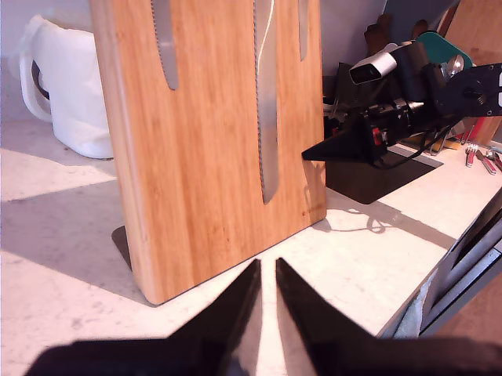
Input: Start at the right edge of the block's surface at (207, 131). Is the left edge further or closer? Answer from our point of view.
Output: closer
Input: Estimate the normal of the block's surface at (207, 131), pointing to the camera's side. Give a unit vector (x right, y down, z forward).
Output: x=0.76, y=0.10, z=-0.64
